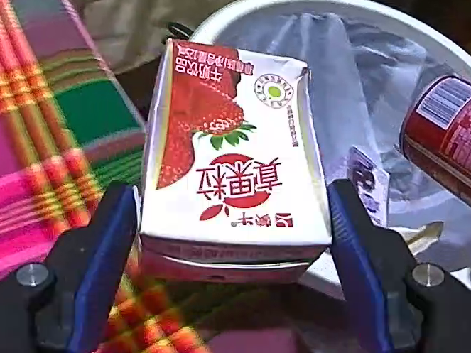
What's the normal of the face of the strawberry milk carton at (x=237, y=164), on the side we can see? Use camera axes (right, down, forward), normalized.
x=0.20, y=-0.51, z=-0.83
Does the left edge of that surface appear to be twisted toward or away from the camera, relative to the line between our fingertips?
Toward
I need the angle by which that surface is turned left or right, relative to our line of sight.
14° right
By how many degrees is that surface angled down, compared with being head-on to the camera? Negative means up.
-33
